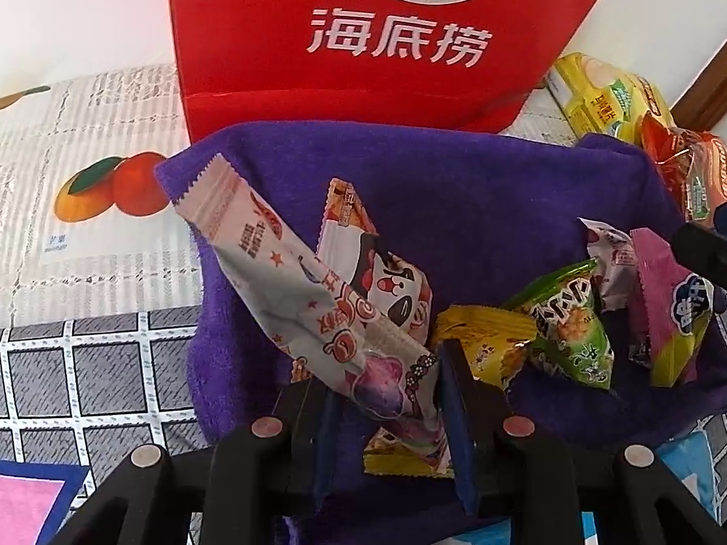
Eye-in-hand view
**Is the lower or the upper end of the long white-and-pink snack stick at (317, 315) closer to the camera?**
the upper end

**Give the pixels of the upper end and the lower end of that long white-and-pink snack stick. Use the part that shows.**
(190, 178) and (454, 442)

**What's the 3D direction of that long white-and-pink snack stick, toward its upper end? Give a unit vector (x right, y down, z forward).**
(-0.61, -0.69, -0.38)

